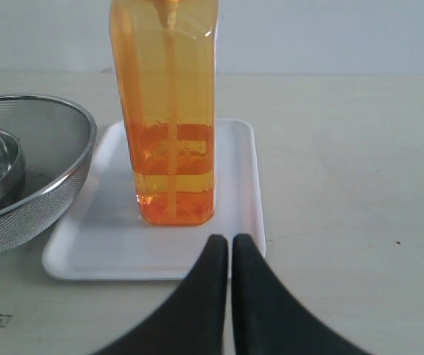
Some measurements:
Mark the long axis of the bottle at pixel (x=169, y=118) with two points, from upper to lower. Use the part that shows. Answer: (x=155, y=0) and (x=182, y=226)
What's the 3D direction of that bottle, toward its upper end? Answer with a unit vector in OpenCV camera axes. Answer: [-0.03, -0.77, -0.63]
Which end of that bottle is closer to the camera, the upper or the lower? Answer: The upper end
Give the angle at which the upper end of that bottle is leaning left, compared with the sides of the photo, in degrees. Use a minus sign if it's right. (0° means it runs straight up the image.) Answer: 7
